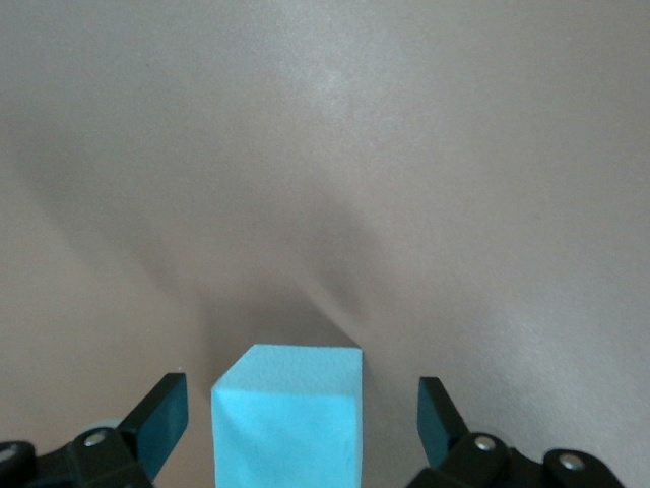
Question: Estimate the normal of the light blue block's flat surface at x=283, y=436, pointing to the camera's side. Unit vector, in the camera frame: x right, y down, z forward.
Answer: (-0.09, 0.02, -1.00)

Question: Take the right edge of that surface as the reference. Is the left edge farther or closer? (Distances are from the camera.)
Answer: farther

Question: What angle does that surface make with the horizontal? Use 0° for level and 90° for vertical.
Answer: 5°

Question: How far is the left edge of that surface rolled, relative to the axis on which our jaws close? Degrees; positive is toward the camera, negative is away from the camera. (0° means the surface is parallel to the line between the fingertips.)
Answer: -4

